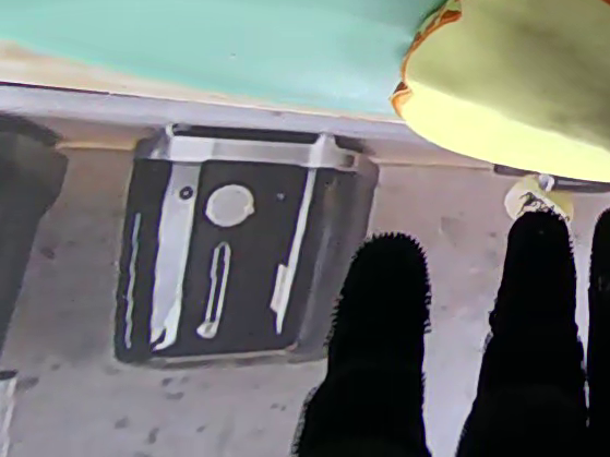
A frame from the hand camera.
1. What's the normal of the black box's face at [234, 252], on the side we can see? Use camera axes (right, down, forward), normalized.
(-0.01, -0.01, -1.00)
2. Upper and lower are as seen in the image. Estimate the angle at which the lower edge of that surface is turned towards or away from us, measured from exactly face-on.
1 degree away.
